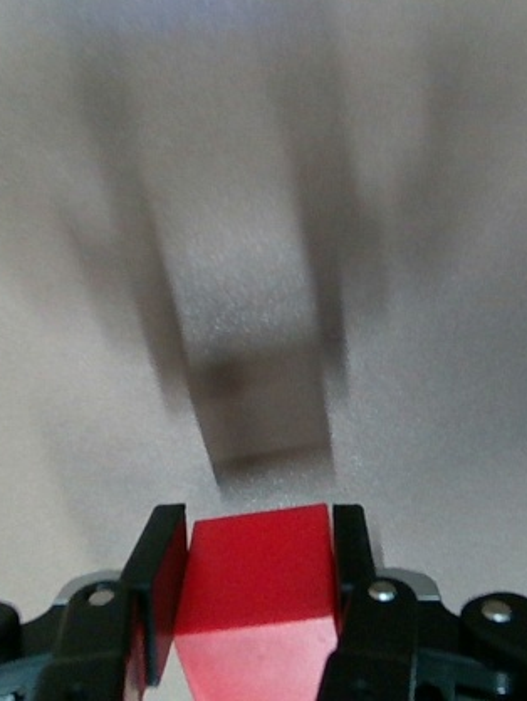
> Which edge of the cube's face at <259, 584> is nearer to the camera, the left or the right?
the right edge
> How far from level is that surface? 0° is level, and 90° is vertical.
87°
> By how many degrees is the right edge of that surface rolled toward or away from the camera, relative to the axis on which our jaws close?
7° toward the camera
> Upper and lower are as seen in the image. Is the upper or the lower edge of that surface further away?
the upper edge
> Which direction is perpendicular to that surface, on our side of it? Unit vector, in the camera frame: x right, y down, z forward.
x=-0.16, y=-0.87, z=-0.46
